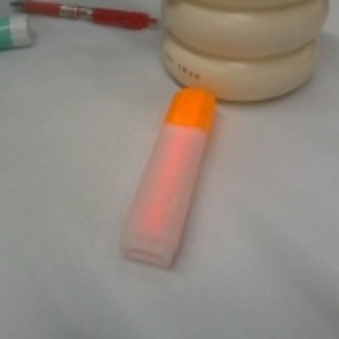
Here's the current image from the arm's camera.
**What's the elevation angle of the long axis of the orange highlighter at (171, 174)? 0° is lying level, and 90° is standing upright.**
2 degrees.

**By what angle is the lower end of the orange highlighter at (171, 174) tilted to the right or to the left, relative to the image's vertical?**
17 degrees left.

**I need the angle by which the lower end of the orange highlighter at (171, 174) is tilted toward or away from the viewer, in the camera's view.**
42 degrees toward.

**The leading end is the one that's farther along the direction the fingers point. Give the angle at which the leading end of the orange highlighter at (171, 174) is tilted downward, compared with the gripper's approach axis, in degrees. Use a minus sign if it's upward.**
-23

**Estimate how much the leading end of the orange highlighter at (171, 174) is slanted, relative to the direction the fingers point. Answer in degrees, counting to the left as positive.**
-20

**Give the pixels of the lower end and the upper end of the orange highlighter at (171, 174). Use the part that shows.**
(144, 265) and (197, 88)

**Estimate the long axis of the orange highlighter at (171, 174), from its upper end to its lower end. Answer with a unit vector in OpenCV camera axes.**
(-0.23, 0.73, -0.65)

